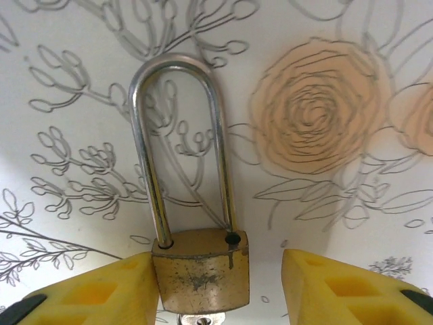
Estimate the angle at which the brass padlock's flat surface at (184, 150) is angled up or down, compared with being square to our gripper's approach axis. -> 1 degree down
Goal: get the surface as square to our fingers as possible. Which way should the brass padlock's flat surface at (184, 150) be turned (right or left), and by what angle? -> Turn it 4 degrees left
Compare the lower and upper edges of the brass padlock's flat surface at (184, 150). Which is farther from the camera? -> The lower edge
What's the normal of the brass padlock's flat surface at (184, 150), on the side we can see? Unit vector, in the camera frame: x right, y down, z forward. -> x=0.06, y=0.44, z=-0.90
